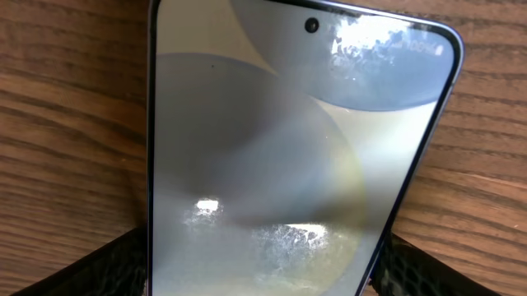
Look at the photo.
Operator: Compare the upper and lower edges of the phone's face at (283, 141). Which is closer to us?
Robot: upper
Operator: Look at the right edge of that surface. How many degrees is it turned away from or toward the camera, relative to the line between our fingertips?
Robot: 0 degrees
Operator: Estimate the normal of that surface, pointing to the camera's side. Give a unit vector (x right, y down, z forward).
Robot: x=-0.01, y=0.37, z=-0.93
